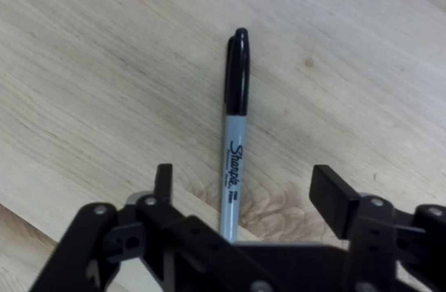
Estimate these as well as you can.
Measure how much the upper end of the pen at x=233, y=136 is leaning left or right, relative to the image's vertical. 3 degrees right.
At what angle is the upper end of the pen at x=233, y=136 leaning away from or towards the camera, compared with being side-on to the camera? 3 degrees towards the camera.
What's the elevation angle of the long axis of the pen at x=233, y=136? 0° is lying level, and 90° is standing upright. 2 degrees.
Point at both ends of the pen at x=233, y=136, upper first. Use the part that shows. x=240, y=27 and x=227, y=241
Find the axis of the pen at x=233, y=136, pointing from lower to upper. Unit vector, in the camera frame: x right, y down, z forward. x=0.06, y=-1.00, z=-0.08
